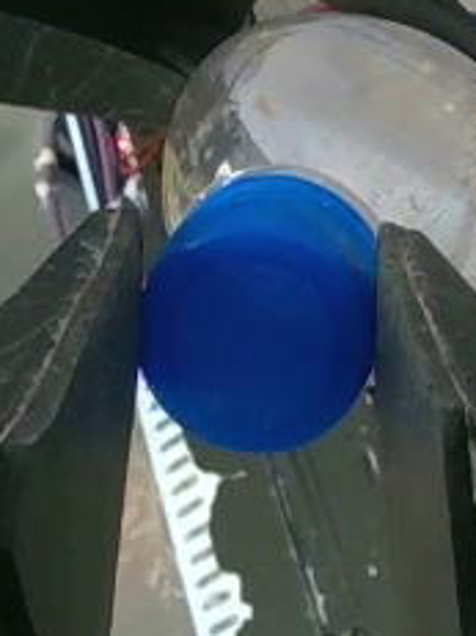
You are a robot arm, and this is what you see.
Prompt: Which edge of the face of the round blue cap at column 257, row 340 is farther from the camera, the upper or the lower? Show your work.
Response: Normal (right, down, forward): x=-0.12, y=0.29, z=-0.95
Result: lower

